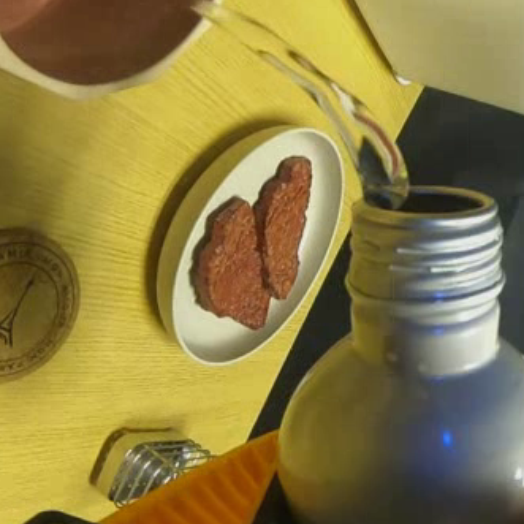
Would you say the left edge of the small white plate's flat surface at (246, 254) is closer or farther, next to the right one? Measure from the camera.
closer

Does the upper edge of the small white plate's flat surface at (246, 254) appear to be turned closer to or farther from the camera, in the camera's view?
closer

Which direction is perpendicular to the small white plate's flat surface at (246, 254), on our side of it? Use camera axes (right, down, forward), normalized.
x=0.80, y=0.30, z=-0.51

